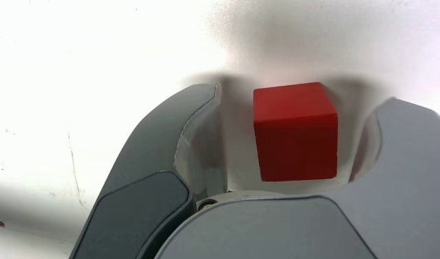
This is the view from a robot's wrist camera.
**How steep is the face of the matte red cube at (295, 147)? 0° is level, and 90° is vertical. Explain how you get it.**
Normal (right, down, forward): [-0.10, 0.49, -0.87]
Up: [-0.11, 0.52, -0.85]
Result: 2°

